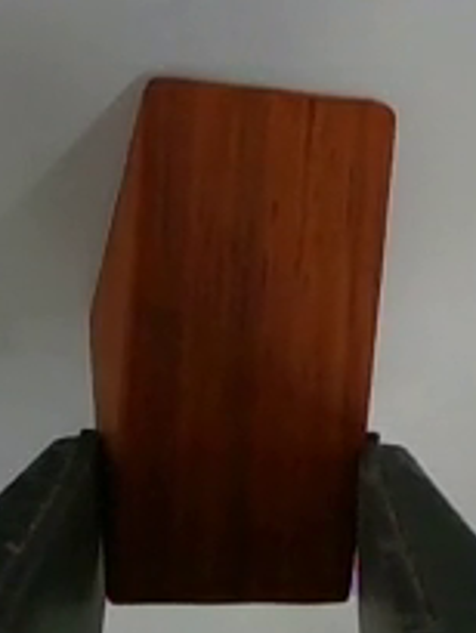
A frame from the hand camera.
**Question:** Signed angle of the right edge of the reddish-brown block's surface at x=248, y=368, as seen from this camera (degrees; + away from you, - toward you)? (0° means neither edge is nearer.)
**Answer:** 4

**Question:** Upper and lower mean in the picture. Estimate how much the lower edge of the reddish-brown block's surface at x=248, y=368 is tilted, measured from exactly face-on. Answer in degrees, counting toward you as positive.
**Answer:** -11

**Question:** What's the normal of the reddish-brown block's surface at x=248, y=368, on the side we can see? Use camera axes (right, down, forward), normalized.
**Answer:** (0.06, 0.15, -0.99)

